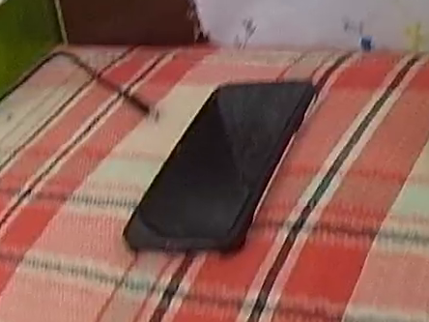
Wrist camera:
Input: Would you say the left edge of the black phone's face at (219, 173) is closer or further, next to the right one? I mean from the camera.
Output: further
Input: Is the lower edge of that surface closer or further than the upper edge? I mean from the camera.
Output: closer
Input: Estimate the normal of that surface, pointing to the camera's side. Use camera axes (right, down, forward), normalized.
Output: (-0.29, -0.80, -0.53)
